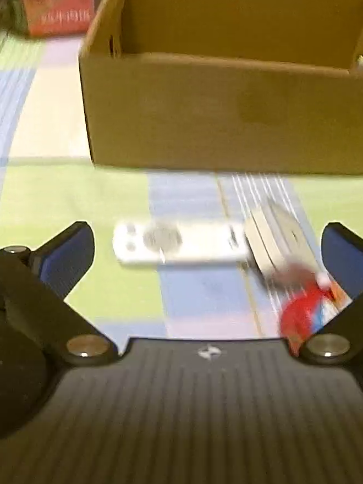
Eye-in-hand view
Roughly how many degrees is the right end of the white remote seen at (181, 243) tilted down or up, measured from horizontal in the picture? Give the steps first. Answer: Ends: right (250, 241); left (112, 243)
Result: 1 deg up.
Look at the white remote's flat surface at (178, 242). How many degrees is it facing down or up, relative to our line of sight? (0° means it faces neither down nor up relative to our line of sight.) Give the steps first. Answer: Normal (right, down, forward): (0.04, -0.53, -0.84)
Result: 32 deg up.
